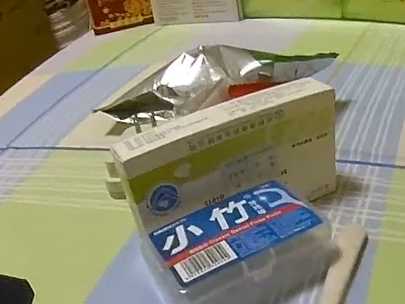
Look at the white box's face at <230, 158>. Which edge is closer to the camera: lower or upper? upper
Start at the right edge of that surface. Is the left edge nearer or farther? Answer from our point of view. nearer
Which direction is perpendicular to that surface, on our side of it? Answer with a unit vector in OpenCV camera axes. (0.38, 0.34, -0.86)
